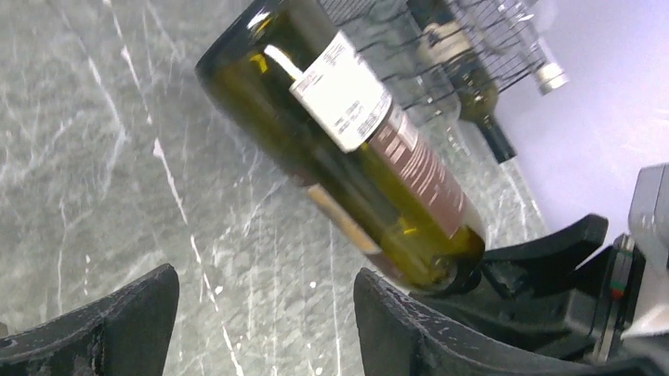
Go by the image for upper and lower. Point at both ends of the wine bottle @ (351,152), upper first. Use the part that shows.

(237,17) and (461,284)

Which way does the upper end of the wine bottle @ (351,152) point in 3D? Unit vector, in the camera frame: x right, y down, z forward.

x=-0.62, y=-0.69, z=-0.38

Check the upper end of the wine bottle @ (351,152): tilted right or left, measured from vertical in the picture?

Left

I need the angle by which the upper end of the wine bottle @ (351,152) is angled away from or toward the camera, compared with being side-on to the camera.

23 deg toward the camera

